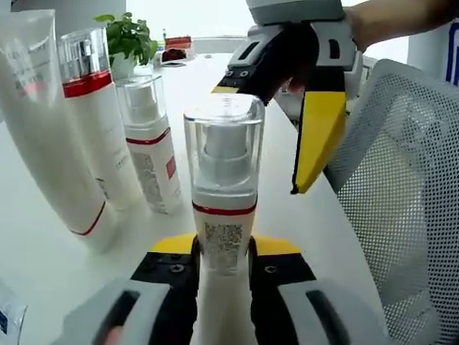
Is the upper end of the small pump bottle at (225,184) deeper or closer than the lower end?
closer
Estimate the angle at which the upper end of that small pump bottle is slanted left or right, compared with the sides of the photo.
0°
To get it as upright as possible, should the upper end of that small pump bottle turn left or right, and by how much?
0°
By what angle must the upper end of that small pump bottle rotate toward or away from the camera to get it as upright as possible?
turn it 5° toward the camera
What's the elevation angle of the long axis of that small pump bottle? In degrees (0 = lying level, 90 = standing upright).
85°
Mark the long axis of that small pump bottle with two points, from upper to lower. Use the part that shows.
(224,93) and (224,274)
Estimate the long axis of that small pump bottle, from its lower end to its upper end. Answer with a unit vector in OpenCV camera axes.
[0.01, -0.83, -0.56]
